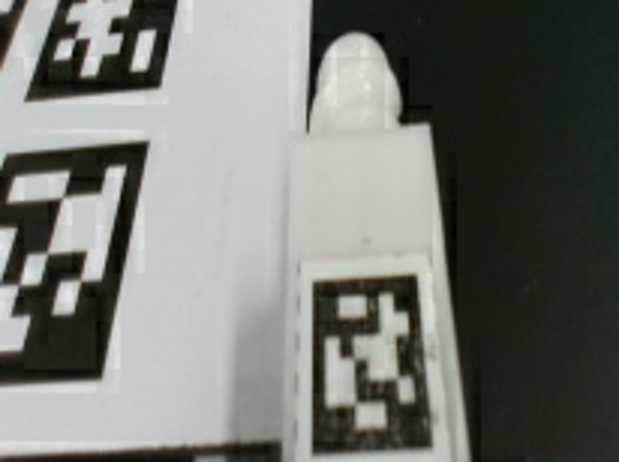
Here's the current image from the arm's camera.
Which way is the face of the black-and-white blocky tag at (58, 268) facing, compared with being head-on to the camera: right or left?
Left
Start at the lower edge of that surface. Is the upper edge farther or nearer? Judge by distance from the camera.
Farther
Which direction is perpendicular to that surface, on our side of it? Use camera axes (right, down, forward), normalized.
x=-0.13, y=-0.63, z=-0.76
